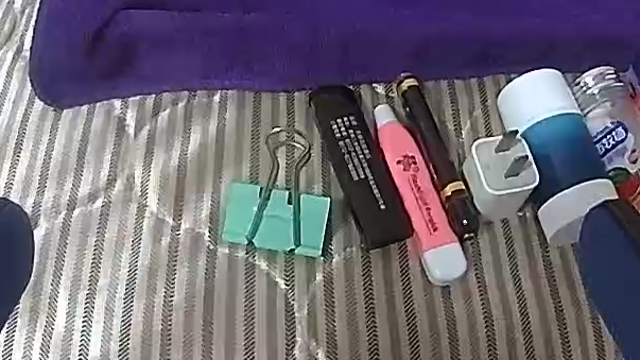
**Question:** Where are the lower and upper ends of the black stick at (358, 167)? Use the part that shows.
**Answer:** (390, 249) and (327, 85)

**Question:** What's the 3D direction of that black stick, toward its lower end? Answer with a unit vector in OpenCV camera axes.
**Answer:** (0.29, 0.86, -0.42)

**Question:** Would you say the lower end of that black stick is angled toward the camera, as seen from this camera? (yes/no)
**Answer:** Yes.

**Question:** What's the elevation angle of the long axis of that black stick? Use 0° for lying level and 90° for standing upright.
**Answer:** 0 degrees.

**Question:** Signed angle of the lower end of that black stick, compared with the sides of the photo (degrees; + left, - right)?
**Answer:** -21

